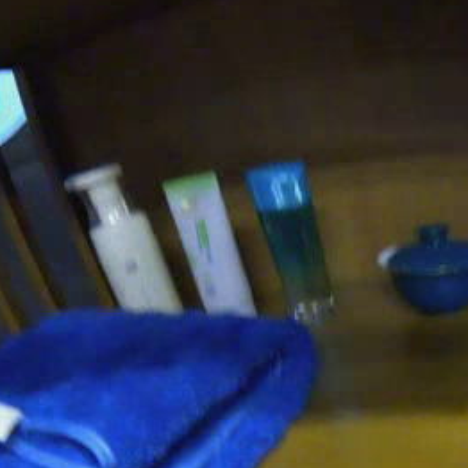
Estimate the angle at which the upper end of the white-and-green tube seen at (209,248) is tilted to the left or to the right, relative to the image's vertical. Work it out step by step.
Ends: upper (185,177); lower (235,320)
Result: To the left by 19°.
